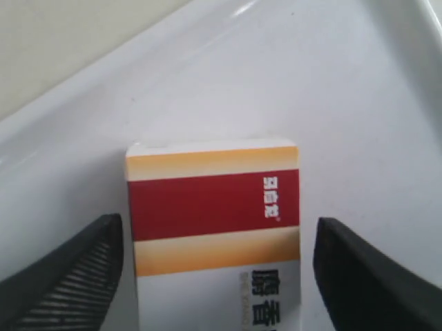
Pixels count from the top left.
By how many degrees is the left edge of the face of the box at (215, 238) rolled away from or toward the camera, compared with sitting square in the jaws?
toward by 8 degrees
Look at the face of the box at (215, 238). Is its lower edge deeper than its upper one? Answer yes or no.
yes
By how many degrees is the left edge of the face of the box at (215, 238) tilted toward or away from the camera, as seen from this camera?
toward by 8 degrees
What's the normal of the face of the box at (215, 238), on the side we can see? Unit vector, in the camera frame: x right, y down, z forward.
[0.14, 0.14, -0.98]
